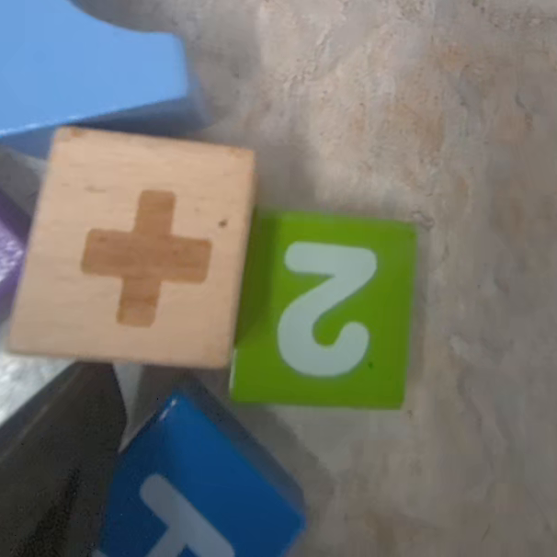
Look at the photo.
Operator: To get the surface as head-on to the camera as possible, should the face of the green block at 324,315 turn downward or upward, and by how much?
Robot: turn it 9 deg up
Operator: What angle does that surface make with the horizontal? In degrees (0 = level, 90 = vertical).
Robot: 2 deg
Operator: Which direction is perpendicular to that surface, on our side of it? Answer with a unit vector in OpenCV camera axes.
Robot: x=-0.01, y=0.10, z=-0.99
